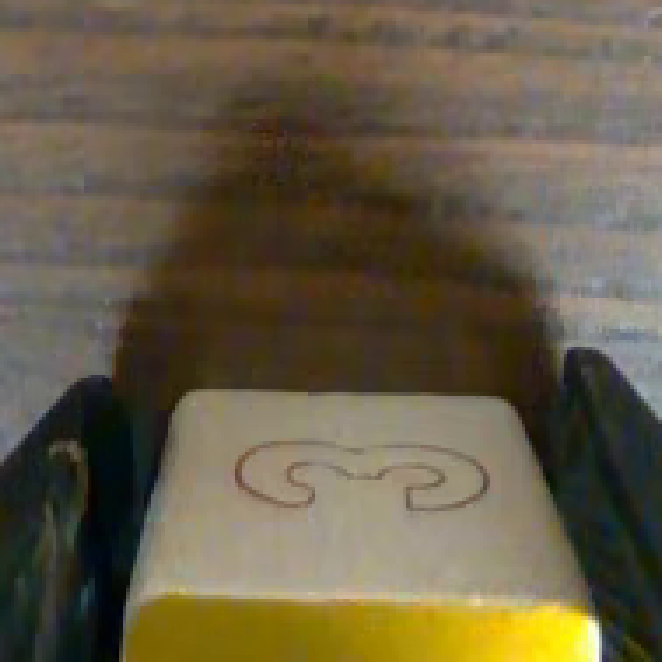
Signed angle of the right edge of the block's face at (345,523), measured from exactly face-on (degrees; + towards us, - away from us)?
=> -5
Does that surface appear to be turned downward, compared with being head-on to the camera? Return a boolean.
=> false
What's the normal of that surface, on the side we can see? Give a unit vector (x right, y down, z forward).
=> (0.04, -0.92, -0.39)
